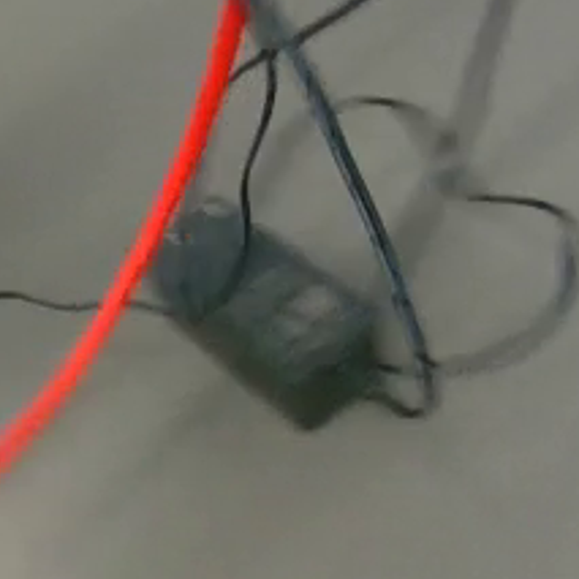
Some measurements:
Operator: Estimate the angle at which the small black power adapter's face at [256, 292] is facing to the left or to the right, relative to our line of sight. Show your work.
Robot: Normal (right, down, forward): [-0.13, -0.45, -0.88]
Result: left by 10 degrees
